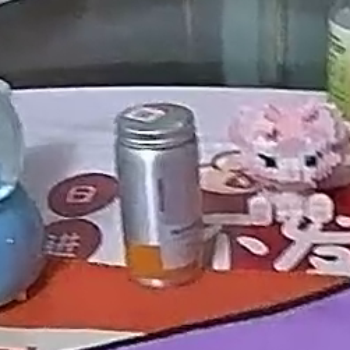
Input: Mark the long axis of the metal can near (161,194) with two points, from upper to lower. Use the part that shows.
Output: (150,103) and (171,285)
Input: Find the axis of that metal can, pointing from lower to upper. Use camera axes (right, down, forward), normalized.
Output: x=-0.10, y=-0.92, z=-0.38
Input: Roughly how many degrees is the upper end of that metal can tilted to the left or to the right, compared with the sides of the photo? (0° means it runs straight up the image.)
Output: 6° to the left
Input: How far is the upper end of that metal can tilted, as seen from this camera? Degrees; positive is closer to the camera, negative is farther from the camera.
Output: 24
